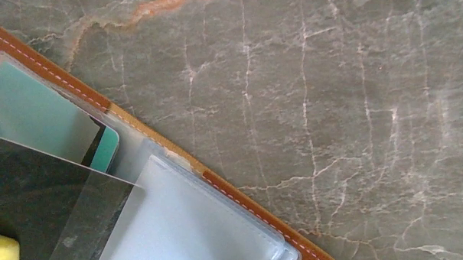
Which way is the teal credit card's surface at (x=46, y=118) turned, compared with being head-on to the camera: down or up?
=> Up
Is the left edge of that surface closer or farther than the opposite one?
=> Farther
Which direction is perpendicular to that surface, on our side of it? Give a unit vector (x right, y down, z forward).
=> x=-0.16, y=-0.11, z=-0.98
